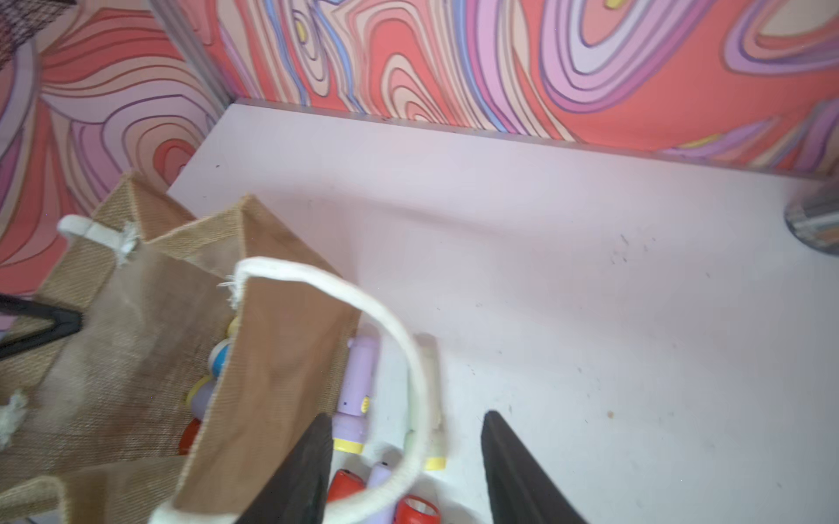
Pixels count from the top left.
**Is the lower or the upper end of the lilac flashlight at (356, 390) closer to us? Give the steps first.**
Ends: lower (344, 452); upper (366, 335)
Axis, upper to lower (right, down, forward): [-0.09, 0.84, -0.53]
Result: lower

